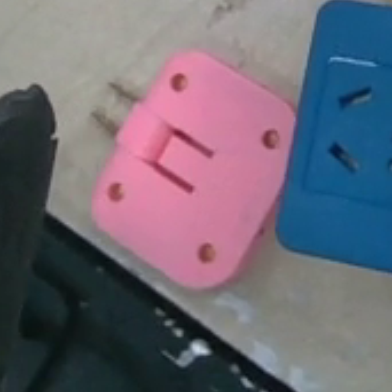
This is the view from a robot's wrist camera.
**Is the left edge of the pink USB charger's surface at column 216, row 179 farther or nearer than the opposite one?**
Farther.

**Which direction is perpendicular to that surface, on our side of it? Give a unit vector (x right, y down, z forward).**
[-0.36, 0.00, -0.93]

